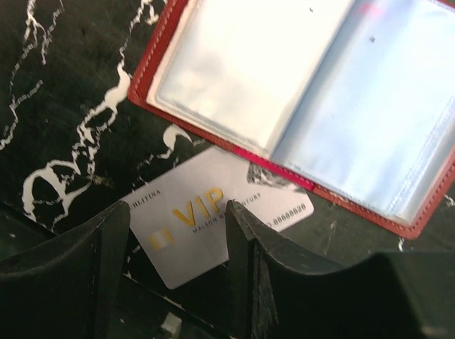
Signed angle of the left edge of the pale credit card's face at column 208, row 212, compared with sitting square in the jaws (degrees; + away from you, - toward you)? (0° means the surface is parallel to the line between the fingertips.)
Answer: 2
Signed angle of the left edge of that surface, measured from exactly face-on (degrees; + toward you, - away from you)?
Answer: 2
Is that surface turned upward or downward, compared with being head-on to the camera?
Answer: downward
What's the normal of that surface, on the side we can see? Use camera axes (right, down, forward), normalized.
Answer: x=0.10, y=0.11, z=-0.99
